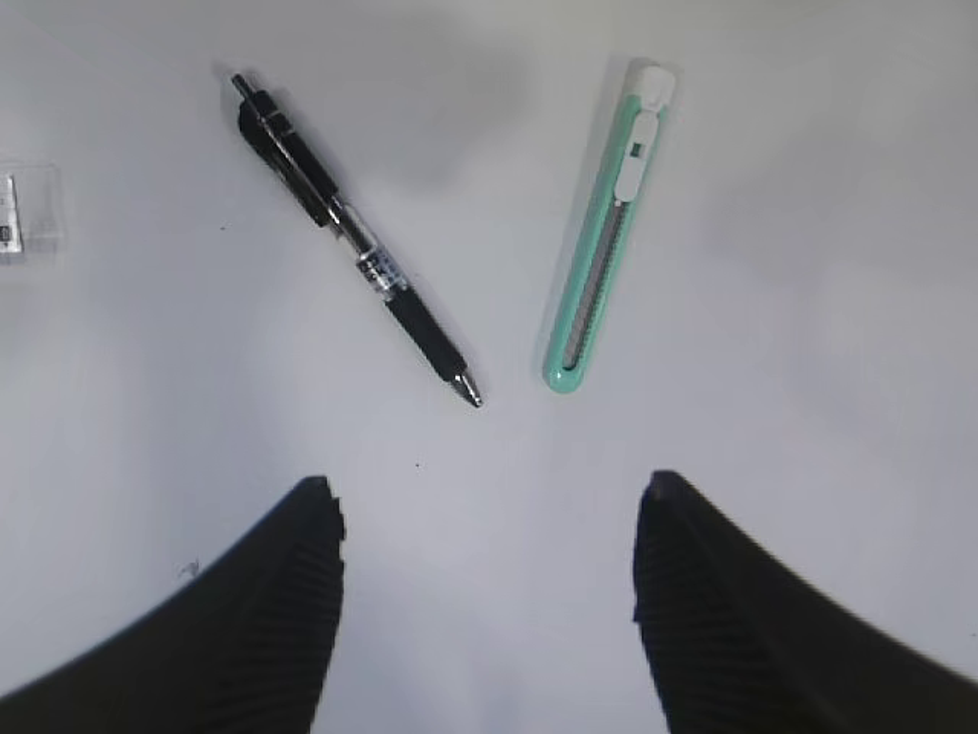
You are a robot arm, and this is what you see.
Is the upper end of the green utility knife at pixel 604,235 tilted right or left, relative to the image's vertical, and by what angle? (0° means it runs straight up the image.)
Right by 18°
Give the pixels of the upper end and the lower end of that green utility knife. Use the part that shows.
658,66 and 554,391
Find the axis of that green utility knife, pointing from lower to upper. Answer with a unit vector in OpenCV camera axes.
x=0.28, y=-0.94, z=-0.20
